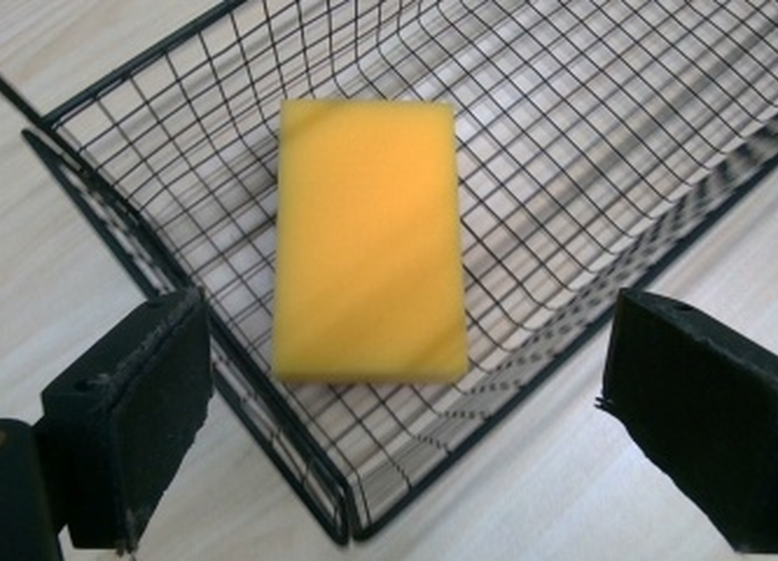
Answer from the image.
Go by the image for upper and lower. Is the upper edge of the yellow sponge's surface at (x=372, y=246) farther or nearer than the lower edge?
farther
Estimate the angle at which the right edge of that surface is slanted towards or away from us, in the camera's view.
away by 3°
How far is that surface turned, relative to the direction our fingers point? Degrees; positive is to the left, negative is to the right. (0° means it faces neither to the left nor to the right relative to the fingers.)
-3
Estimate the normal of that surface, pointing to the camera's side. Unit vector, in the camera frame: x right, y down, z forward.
x=0.09, y=-0.23, z=-0.97
